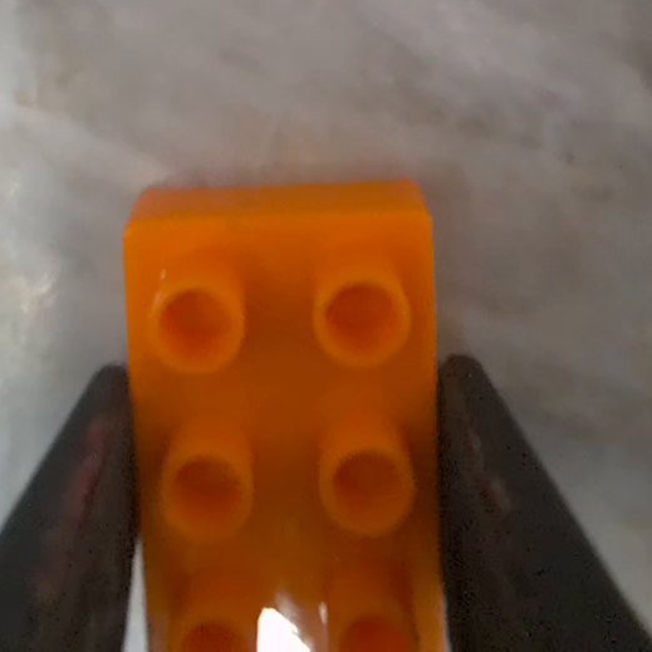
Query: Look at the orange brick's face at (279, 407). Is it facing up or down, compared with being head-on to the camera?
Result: Down.
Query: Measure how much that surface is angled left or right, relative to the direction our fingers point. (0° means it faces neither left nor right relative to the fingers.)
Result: 1 degree left.
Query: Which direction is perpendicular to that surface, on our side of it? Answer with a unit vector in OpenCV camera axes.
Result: x=0.04, y=0.37, z=-0.93
